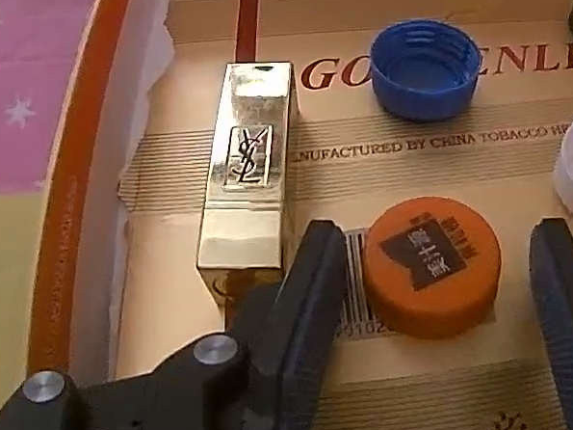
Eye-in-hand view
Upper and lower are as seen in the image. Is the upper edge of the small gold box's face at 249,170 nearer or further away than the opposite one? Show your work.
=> Normal (right, down, forward): x=-0.09, y=-0.53, z=-0.85
Result: Further away.
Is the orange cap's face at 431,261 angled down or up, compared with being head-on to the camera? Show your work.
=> Normal (right, down, forward): x=-0.13, y=-0.49, z=-0.86
Result: Up.
